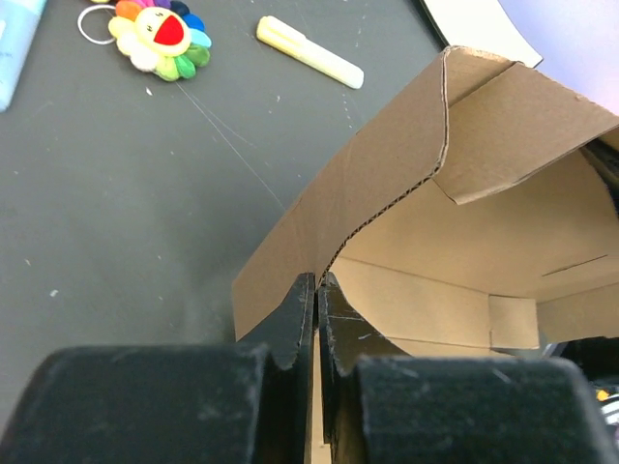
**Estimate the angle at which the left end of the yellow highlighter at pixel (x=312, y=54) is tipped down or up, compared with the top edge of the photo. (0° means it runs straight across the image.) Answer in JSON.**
{"direction": "up", "degrees": 29}

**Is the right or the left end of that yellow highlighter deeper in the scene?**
the right end

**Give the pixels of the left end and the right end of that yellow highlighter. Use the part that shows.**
(x=258, y=24) and (x=362, y=83)

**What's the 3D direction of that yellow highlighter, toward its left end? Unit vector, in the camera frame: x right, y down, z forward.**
[-0.85, -0.26, -0.46]

